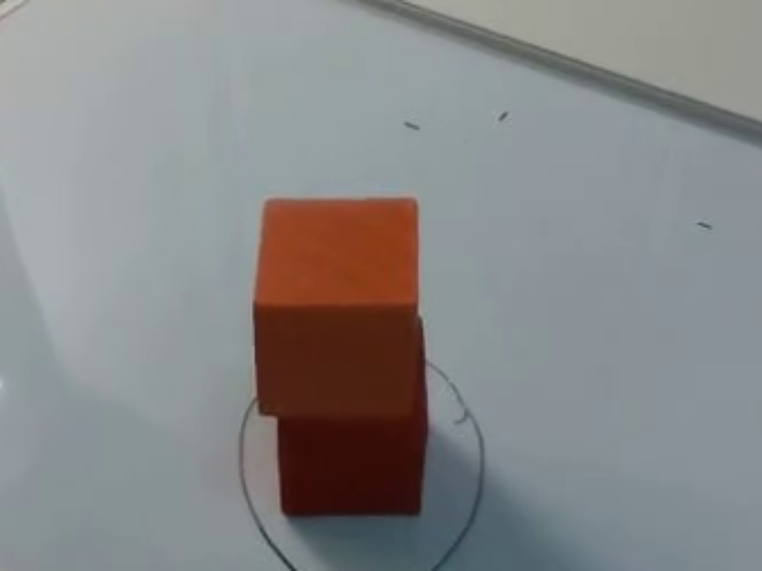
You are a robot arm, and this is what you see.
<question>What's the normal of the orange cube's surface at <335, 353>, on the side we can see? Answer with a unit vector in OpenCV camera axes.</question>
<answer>x=-0.02, y=0.62, z=-0.78</answer>
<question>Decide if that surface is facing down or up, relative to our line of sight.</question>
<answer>Down.</answer>
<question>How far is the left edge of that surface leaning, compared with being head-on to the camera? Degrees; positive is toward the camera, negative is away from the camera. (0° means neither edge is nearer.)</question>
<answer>-3</answer>
